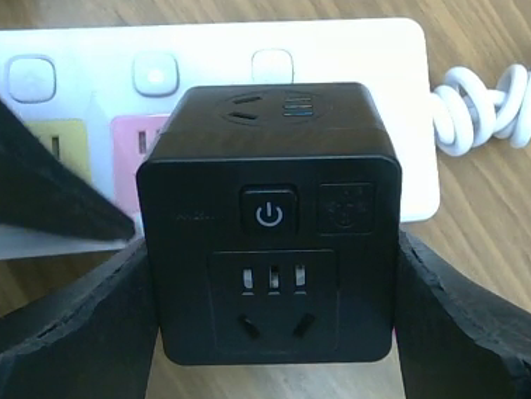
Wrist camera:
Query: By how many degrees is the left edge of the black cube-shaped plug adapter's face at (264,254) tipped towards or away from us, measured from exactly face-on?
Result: away by 2°
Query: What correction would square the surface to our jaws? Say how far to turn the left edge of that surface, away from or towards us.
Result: turn it away from us by 2°
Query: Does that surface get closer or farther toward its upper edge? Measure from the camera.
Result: closer
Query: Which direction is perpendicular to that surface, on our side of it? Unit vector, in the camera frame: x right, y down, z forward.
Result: (-0.03, 0.35, -0.94)
